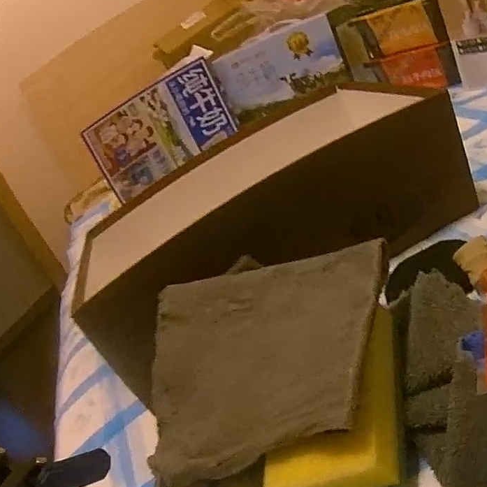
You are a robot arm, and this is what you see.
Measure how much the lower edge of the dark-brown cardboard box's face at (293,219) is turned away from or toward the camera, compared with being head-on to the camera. away by 14 degrees
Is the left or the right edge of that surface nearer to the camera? left
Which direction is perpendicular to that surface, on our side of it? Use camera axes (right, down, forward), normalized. (0.21, 0.27, -0.94)
